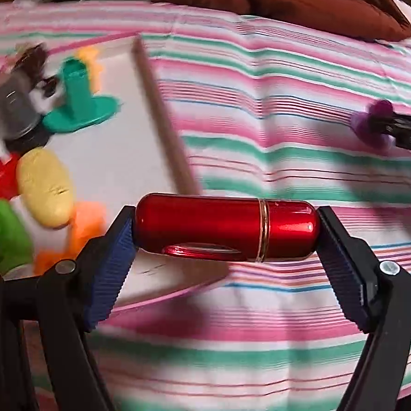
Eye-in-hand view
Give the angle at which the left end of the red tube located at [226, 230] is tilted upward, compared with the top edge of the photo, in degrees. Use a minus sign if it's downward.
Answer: 4
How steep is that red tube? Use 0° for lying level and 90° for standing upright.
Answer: 7°
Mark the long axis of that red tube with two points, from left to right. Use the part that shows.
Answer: [134, 219] and [319, 233]
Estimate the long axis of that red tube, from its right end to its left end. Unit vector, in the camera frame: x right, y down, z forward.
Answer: x=-0.99, y=-0.08, z=0.09
